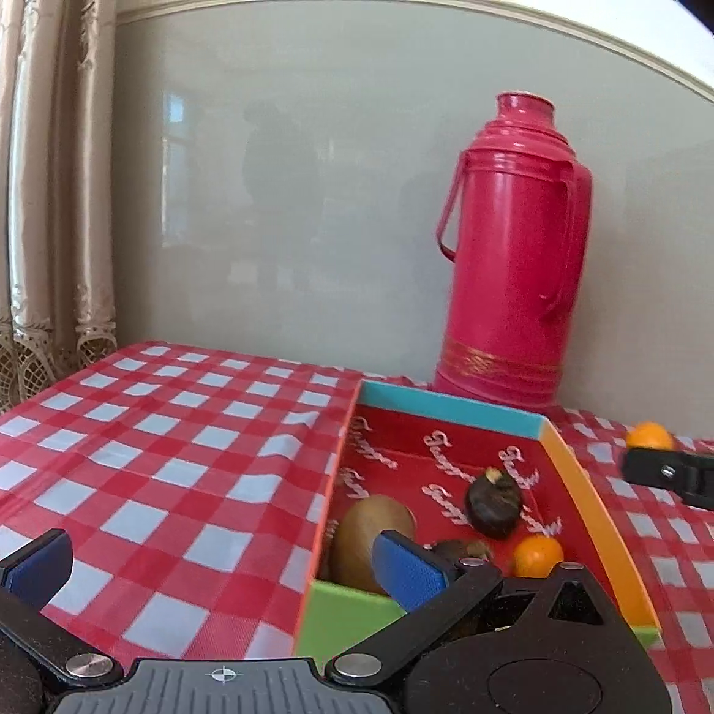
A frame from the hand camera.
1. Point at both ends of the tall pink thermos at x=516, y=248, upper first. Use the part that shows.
x=512, y=90 and x=497, y=406
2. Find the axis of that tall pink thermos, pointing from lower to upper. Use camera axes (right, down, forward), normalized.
[0.09, -0.97, -0.23]
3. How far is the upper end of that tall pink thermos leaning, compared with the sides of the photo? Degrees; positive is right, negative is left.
3
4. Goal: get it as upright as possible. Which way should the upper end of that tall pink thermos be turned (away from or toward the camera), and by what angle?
Turn it 1 deg toward the camera.
